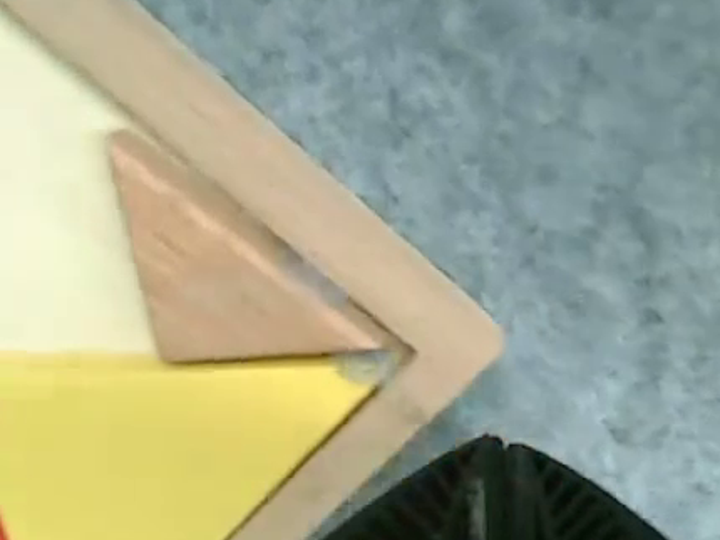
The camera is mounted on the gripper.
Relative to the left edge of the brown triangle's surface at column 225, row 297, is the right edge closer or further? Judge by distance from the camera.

Closer.

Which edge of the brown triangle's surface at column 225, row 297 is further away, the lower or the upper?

The lower edge.

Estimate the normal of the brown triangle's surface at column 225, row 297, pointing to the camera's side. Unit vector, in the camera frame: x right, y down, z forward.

x=-0.26, y=0.31, z=-0.91

